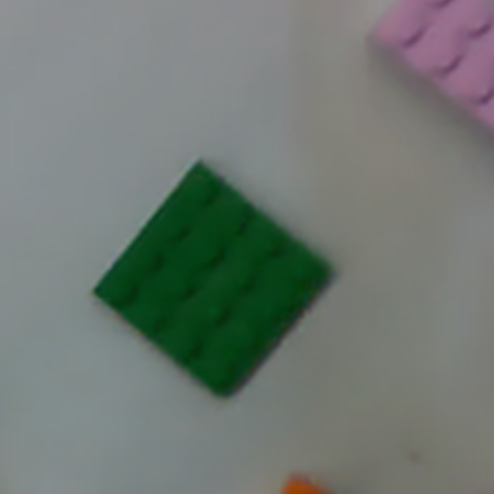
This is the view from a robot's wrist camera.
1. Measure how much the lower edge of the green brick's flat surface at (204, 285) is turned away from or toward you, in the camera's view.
away by 2 degrees
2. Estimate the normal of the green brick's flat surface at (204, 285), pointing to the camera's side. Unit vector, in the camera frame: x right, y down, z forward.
x=0.01, y=0.01, z=-1.00
